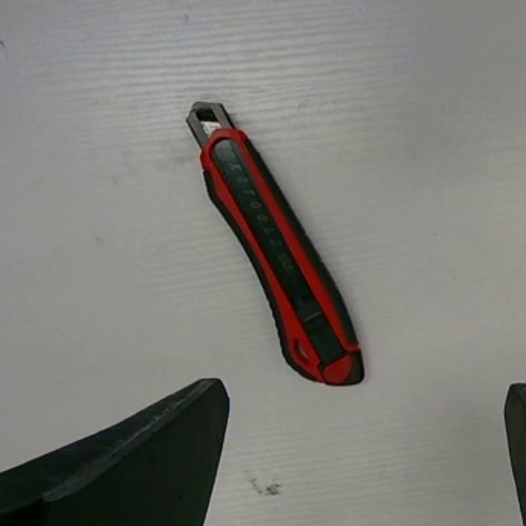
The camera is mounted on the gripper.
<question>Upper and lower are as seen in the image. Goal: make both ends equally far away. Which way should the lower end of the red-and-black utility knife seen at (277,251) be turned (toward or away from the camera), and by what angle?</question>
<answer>turn it away from the camera by 3°</answer>
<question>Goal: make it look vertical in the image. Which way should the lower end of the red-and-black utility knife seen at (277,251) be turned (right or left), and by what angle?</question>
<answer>turn it left by 27°</answer>
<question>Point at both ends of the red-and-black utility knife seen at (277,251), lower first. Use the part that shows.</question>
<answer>(346,388) and (202,100)</answer>
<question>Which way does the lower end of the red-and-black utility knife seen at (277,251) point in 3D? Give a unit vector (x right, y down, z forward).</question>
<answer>(0.44, 0.90, -0.04)</answer>
